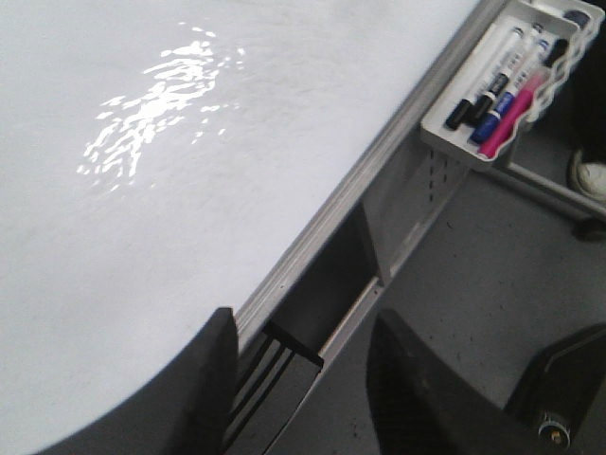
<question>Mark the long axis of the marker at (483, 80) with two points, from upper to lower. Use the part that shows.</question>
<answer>(520, 28) and (448, 128)</answer>
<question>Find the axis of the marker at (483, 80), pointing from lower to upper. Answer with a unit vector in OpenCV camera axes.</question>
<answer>[0.60, -0.78, 0.18]</answer>
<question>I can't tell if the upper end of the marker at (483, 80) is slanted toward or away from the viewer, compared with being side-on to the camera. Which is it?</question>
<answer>away</answer>
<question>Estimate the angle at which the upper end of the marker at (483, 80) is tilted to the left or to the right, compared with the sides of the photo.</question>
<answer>36° right</answer>
